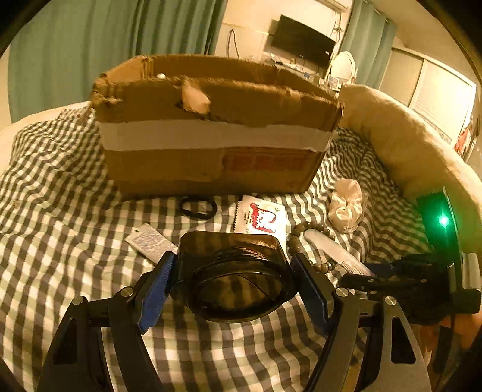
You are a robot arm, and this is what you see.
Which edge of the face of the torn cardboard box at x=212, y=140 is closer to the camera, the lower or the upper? upper
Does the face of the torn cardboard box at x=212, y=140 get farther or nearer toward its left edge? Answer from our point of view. nearer
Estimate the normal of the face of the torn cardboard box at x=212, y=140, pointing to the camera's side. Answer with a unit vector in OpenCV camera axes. (0.24, 0.78, -0.58)
